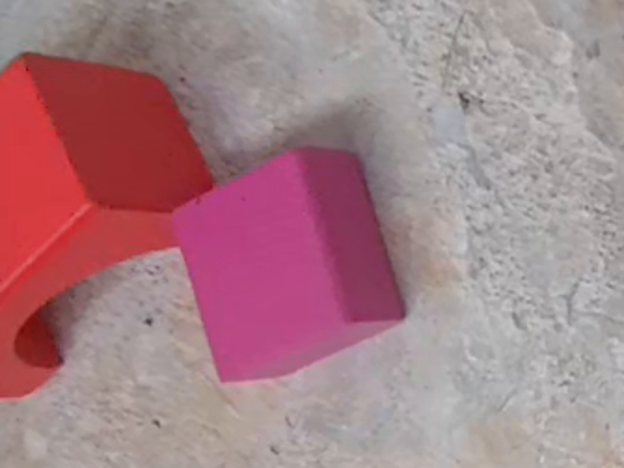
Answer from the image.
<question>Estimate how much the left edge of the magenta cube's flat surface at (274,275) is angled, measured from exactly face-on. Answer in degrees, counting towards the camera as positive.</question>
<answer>-43</answer>
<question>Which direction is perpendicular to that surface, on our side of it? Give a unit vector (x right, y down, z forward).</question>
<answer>x=-0.66, y=-0.01, z=-0.75</answer>
